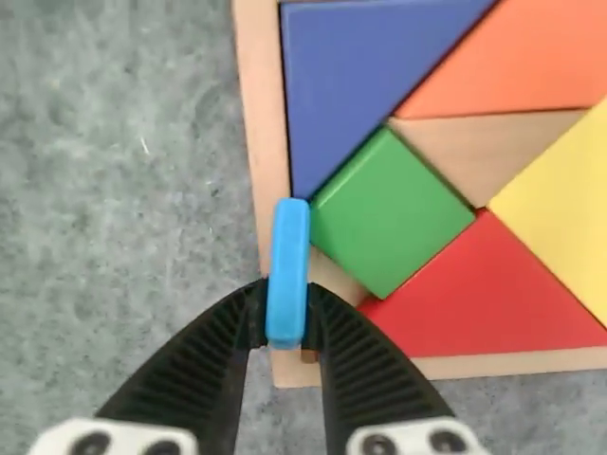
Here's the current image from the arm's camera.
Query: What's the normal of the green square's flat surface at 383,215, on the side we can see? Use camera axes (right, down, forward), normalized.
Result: x=0.02, y=0.38, z=-0.92
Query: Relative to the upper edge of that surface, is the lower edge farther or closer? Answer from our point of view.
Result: Farther.
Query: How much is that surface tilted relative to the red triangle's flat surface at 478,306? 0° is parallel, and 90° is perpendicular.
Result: 1 deg.
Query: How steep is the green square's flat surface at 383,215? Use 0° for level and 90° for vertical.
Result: 1 deg.
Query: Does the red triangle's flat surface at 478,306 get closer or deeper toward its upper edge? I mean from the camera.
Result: Closer.
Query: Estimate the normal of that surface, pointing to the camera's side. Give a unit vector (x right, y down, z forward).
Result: x=0.03, y=0.39, z=-0.92
